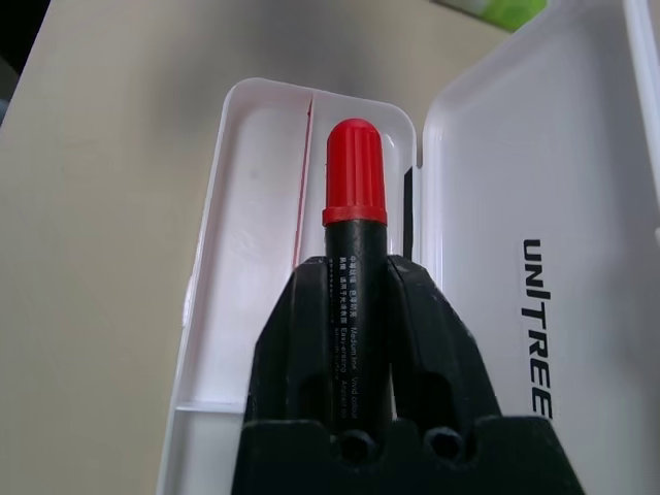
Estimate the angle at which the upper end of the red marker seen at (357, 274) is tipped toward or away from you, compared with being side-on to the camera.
Away from me by 15 degrees

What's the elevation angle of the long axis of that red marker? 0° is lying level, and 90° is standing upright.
0 degrees

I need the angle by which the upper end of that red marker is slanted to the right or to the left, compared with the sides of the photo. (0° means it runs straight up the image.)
To the left by 1 degree

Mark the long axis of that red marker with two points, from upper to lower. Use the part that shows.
(354, 118) and (360, 438)

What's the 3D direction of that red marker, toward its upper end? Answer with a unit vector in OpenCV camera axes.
x=0.00, y=-0.96, z=0.29

